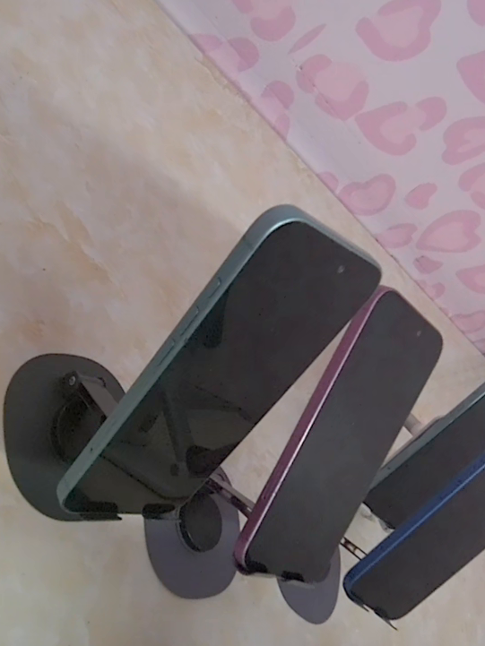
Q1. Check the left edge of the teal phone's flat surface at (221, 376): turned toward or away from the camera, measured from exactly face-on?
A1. toward

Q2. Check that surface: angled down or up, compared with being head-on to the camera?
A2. down

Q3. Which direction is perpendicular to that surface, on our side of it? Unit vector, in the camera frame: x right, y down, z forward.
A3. (0.46, 0.66, -0.59)

